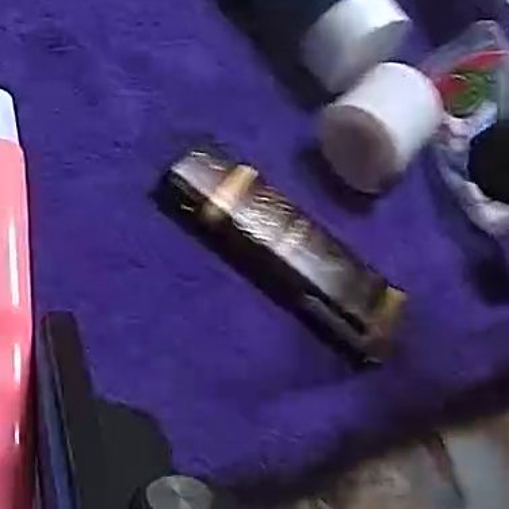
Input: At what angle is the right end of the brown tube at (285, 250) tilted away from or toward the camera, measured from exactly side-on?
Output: 3 degrees away from the camera
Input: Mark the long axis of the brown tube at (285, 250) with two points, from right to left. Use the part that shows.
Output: (392, 343) and (175, 159)
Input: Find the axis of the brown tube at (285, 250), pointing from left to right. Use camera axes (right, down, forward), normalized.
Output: x=0.77, y=0.64, z=0.03
